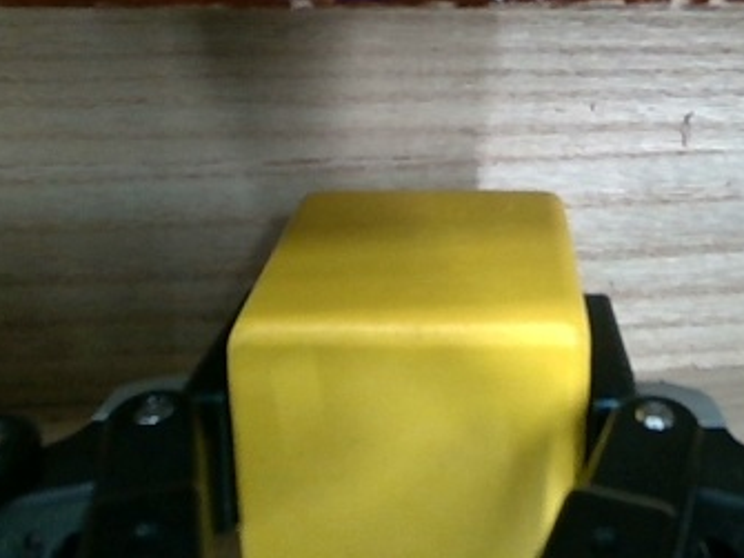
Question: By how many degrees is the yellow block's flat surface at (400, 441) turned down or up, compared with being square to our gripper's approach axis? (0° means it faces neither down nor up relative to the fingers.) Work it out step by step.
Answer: Normal (right, down, forward): [-0.11, 0.41, -0.90]
Fingers: [0.12, -0.39, 0.91]
Result: down by 2 deg

